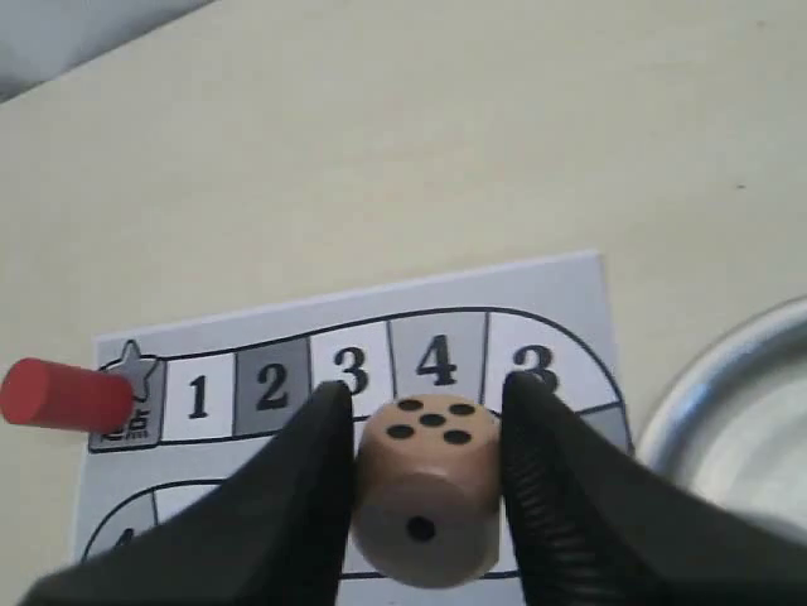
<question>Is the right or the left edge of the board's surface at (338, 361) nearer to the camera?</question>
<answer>the right edge</answer>
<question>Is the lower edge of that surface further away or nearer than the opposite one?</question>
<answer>nearer</answer>
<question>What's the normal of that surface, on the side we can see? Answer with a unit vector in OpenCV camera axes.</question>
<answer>[-0.39, -0.26, -0.88]</answer>
